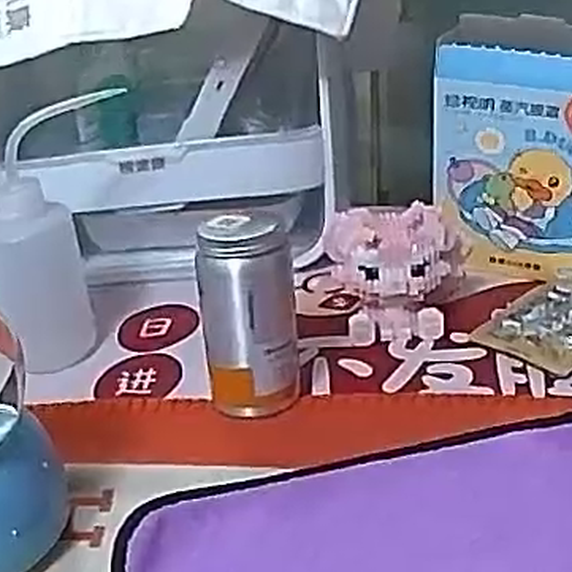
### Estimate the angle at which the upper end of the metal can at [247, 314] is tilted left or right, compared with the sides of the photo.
left by 5 degrees

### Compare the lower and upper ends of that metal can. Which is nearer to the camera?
the upper end

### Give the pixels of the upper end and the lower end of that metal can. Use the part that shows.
[239, 212] and [256, 416]

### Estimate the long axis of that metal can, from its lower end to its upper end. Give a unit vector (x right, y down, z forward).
(-0.06, -0.94, -0.34)

